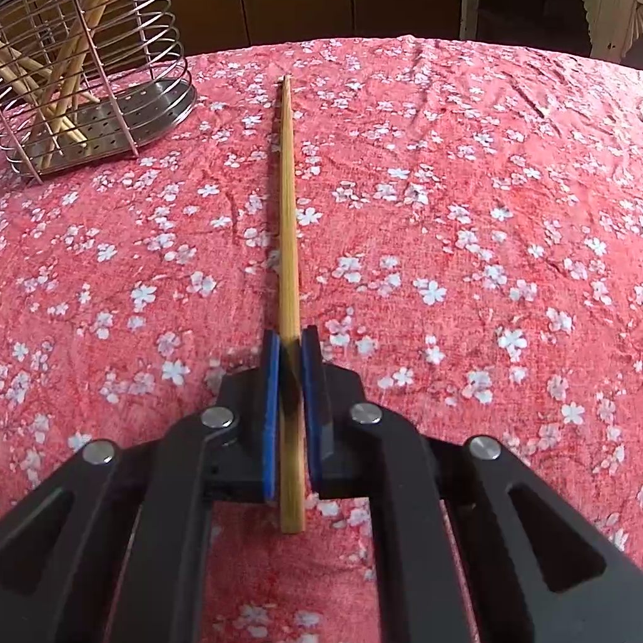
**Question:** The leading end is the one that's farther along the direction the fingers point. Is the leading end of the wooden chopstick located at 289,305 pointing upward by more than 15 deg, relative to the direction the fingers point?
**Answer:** yep

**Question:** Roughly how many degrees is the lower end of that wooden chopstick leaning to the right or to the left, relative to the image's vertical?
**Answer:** right by 1 deg

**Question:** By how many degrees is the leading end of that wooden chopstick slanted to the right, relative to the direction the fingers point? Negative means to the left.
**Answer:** -1

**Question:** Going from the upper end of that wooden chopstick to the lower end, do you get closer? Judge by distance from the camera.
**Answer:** yep

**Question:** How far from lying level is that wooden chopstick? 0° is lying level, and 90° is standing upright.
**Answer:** 0 deg

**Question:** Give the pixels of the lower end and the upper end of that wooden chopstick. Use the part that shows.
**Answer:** 294,533 and 285,74

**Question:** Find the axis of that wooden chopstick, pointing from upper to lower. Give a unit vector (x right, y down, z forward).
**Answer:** x=0.06, y=0.87, z=-0.49

